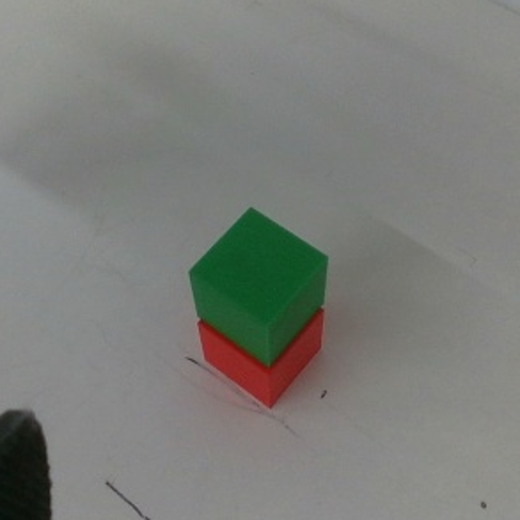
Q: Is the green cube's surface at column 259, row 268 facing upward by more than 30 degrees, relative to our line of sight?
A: No.
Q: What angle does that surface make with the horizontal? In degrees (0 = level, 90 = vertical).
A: 8 degrees.
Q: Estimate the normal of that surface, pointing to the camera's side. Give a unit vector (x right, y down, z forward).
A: [0.04, -0.38, -0.92]
